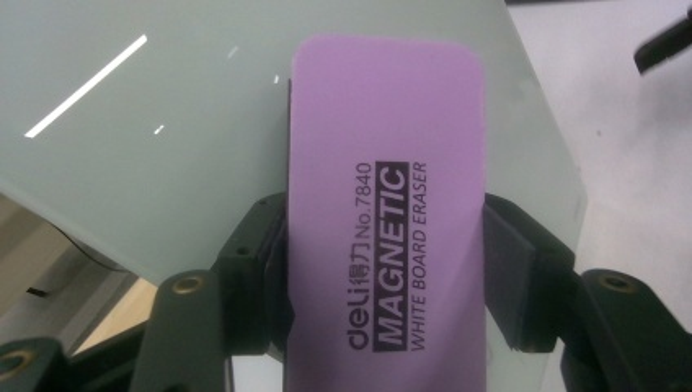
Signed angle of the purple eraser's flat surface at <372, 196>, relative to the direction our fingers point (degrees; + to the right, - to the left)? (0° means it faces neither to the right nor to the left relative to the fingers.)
6
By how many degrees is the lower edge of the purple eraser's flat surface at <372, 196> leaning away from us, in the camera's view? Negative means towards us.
-4
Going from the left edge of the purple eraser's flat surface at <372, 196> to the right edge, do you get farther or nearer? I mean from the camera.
Farther
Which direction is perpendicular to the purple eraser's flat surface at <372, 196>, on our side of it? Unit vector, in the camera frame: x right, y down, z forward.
[0.10, -0.07, -0.99]
